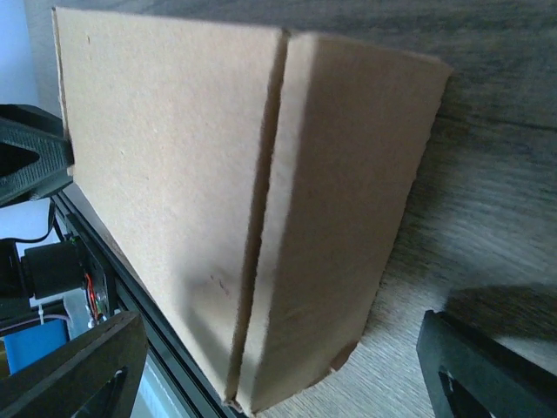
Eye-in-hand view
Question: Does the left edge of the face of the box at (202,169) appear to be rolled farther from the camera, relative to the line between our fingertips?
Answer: Yep

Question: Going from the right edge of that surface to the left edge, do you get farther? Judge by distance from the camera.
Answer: Yep

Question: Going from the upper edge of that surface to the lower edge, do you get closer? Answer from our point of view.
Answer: Nope

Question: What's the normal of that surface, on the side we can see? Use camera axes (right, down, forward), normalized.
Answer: x=-0.75, y=0.16, z=-0.64

